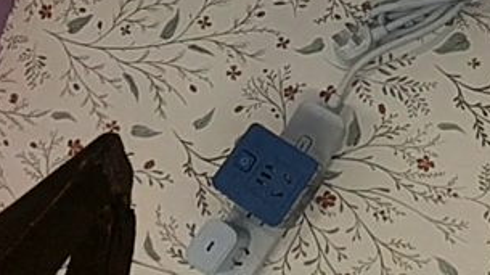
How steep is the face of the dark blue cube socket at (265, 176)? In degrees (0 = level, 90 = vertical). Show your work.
Normal (right, down, forward): [-0.24, -0.19, -0.95]
Up: [-0.25, -0.21, -0.95]
Result: 1°

